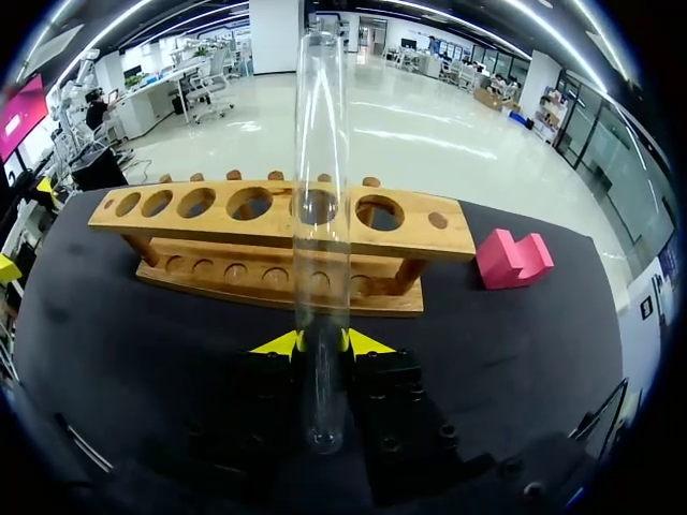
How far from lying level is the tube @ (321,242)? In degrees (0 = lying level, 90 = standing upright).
38 degrees
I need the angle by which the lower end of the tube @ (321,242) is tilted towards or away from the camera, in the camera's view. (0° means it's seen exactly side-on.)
Away by 3 degrees
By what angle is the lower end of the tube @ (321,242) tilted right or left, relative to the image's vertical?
0 degrees
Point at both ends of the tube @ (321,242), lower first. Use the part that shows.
(325,453) and (323,32)
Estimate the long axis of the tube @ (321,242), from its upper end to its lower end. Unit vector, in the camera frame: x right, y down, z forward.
(0.00, 1.00, 0.08)
